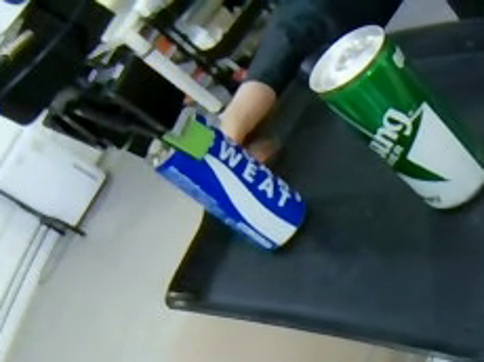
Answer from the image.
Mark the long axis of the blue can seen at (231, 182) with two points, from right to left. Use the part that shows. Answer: (297, 230) and (165, 135)
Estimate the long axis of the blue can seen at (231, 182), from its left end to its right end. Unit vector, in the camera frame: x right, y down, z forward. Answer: x=0.70, y=0.52, z=0.48
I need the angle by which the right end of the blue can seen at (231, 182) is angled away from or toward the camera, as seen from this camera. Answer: 28 degrees away
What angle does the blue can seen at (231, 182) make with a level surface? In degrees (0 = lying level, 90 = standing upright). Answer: 89 degrees
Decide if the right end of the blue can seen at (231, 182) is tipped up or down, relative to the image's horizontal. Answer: Down
